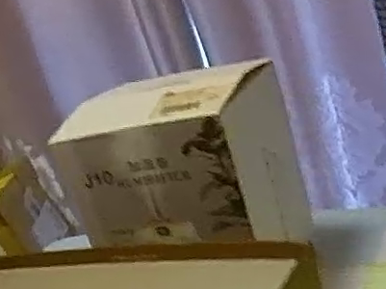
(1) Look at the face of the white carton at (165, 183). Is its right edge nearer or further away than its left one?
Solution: Nearer.
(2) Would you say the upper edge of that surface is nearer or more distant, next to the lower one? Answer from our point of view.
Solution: Nearer.
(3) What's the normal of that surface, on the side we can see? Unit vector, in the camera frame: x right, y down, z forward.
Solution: x=-0.34, y=0.37, z=-0.86
